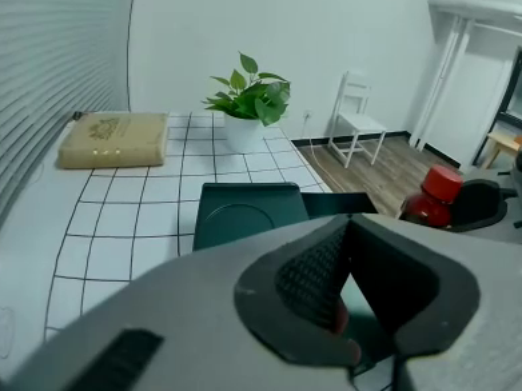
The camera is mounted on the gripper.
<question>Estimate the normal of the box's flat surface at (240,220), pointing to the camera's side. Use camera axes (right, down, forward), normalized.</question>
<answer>x=0.08, y=-0.69, z=-0.72</answer>
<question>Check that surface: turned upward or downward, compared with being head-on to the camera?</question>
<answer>Up.</answer>
